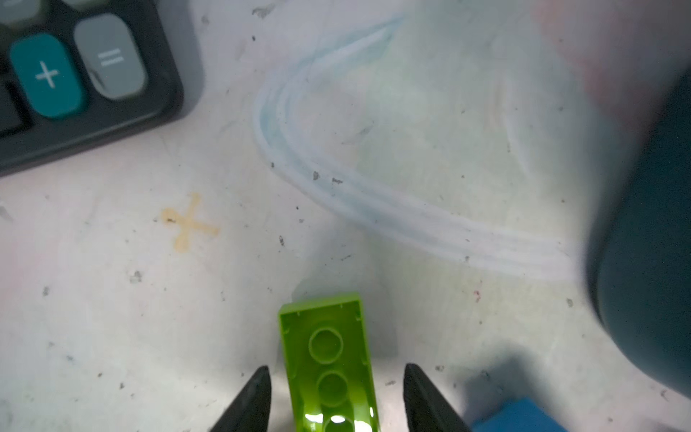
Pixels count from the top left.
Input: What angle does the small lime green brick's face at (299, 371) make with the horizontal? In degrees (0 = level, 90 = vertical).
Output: 2°.
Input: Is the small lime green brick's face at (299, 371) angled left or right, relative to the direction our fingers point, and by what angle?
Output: 1° right.
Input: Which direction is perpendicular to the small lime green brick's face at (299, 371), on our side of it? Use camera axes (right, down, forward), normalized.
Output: x=0.06, y=-0.06, z=-1.00
